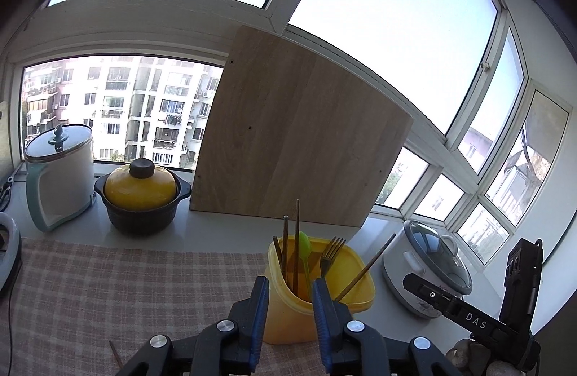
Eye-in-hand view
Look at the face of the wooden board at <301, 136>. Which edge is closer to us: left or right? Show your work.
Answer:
Normal (right, down, forward): x=0.38, y=0.44, z=-0.82
Result: The left edge.
